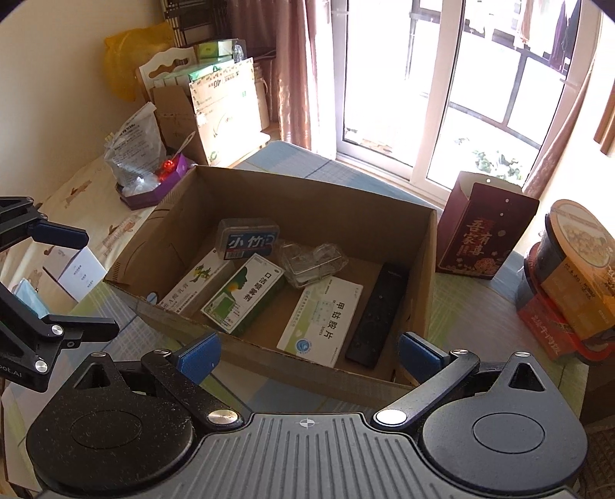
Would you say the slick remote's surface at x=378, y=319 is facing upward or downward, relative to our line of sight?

Upward.

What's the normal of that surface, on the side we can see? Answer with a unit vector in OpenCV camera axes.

(-0.02, -0.60, -0.80)

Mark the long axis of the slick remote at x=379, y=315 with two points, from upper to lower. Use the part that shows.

x=400, y=265 and x=357, y=364

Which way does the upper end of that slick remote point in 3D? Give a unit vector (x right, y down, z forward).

(0.47, -0.71, 0.52)

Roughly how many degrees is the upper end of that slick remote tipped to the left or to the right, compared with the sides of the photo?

23 deg to the right.

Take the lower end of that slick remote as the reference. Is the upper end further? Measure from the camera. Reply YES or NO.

YES

